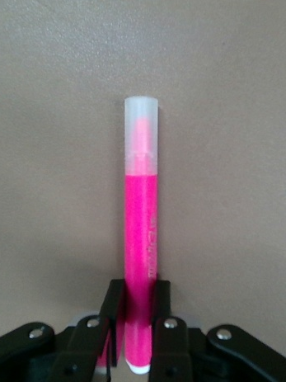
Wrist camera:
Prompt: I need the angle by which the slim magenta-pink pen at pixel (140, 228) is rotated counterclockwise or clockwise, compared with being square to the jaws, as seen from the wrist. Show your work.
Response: Ends: upper (142, 96); lower (138, 373)
Axis, lower to upper (right, down, forward): [0.01, -1.00, -0.07]
Fingers: [0.05, -0.13, 0.99]
Result: 2 degrees clockwise.

